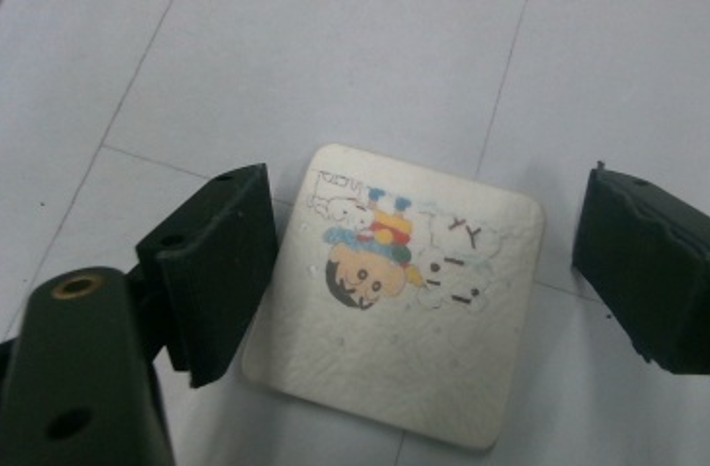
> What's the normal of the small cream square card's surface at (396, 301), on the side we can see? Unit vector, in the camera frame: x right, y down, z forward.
[-0.07, -0.20, -0.98]
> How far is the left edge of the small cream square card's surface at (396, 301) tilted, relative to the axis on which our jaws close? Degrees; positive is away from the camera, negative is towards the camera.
-1
